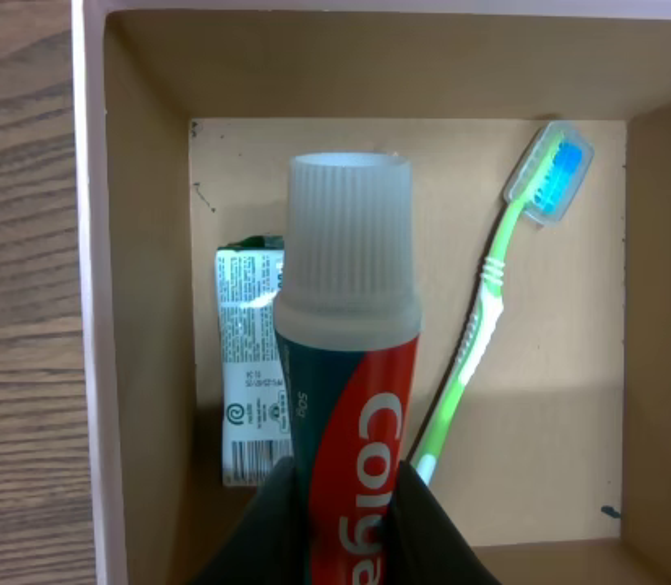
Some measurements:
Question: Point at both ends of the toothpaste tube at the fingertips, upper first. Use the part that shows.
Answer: (354, 153) and (343, 584)

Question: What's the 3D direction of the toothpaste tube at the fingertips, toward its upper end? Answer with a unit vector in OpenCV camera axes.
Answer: (0.02, -0.97, -0.24)

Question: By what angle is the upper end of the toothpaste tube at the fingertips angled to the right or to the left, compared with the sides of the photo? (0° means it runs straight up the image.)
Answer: Right by 1°.

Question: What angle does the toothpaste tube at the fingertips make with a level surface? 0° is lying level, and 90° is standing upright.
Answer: 11°.

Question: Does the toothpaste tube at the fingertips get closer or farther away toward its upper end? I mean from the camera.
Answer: Closer.

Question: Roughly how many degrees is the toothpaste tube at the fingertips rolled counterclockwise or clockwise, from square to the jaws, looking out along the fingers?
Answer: CW by 1°.

